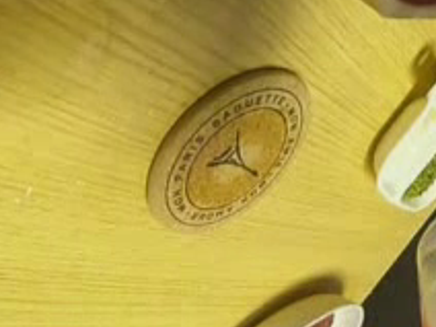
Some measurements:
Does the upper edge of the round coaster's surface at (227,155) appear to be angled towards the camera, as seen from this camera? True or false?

True

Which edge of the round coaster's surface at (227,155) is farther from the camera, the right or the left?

Right

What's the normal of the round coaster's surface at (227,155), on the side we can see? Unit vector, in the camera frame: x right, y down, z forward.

[0.64, 0.52, -0.56]

